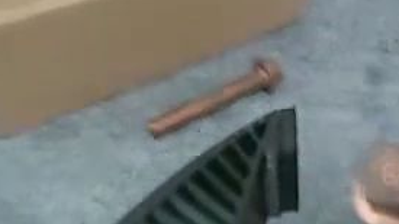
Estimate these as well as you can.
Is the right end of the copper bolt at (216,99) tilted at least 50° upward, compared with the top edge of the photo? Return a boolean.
False
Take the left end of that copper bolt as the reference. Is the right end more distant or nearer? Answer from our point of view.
More distant.
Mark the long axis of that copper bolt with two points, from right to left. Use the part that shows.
(280,69) and (149,131)
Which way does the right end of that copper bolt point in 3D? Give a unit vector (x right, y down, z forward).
x=0.87, y=-0.41, z=0.29
